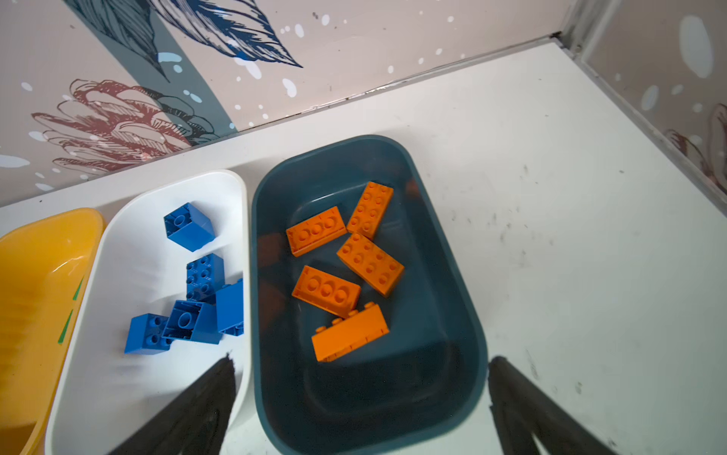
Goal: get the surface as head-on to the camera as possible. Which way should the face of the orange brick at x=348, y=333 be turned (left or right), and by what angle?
turn it right by 13°
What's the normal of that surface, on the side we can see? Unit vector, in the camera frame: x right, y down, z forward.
[-0.18, -0.44, -0.88]
